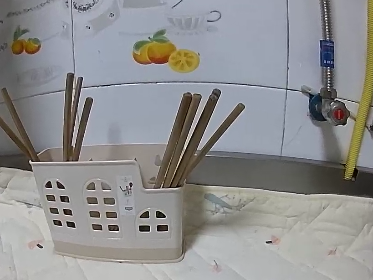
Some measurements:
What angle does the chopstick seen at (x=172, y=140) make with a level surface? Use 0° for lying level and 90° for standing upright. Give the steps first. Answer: Ends: lower (x=156, y=188); upper (x=189, y=92)
Axis, upper to lower (right, down, forward): (-0.26, 0.68, 0.68)
Up: (0.01, -0.97, -0.24)
Result: 56 deg
